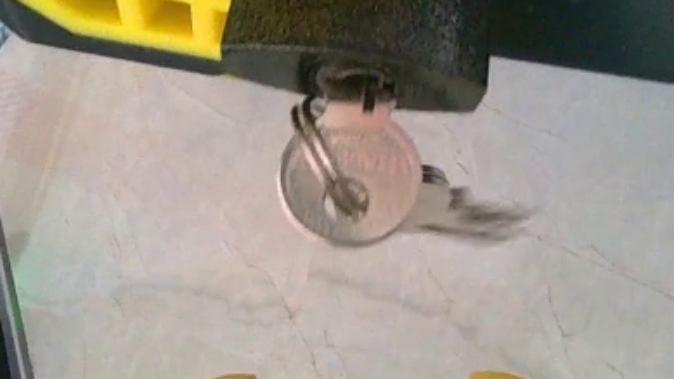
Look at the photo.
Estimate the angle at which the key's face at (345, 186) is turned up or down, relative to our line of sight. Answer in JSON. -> {"direction": "down", "degrees": 10}
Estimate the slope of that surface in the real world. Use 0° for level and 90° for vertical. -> 45°
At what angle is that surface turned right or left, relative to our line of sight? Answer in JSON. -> {"direction": "left", "degrees": 5}
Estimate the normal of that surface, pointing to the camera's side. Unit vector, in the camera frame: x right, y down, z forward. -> (-0.10, 0.18, -0.98)
